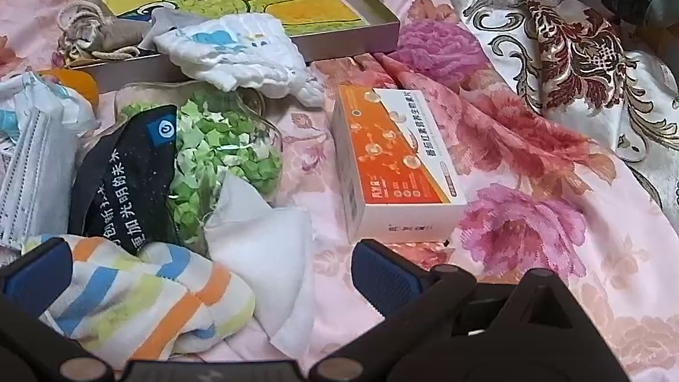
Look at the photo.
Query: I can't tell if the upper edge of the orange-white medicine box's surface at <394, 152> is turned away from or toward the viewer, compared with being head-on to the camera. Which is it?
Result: away
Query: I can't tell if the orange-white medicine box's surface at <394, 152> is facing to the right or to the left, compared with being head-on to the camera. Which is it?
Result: right
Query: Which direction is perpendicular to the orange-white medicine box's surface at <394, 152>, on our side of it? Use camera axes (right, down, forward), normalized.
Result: [0.18, -0.65, -0.74]
